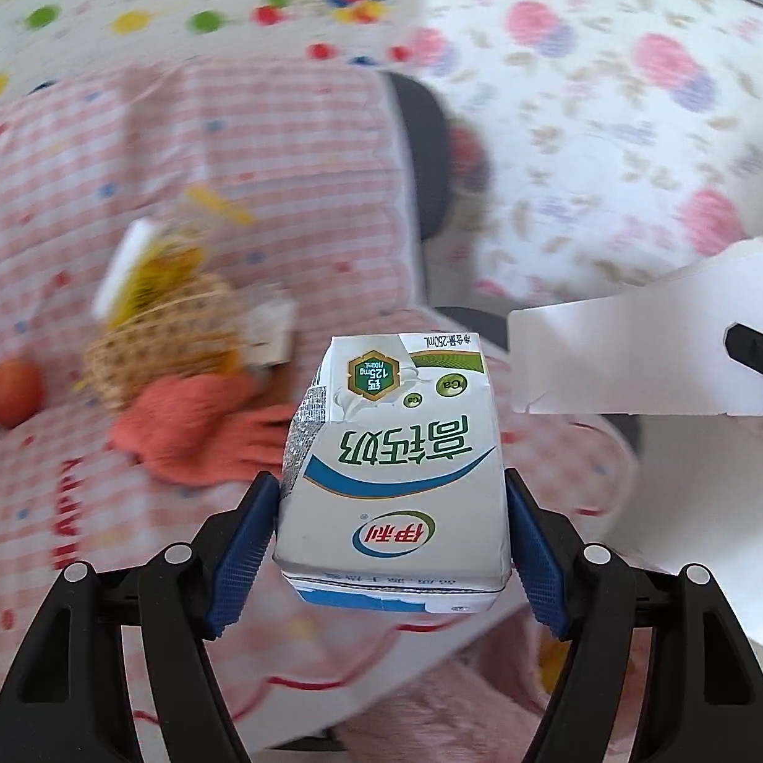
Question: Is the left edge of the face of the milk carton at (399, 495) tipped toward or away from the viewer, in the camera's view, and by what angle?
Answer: away from the viewer by 7 degrees

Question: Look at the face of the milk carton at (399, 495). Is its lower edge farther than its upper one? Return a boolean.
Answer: false

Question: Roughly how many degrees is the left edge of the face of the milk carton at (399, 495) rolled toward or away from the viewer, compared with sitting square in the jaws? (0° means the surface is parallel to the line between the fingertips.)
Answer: away from the viewer by 8 degrees

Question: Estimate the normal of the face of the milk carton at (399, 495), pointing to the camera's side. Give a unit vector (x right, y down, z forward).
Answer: x=-0.12, y=-0.79, z=-0.59

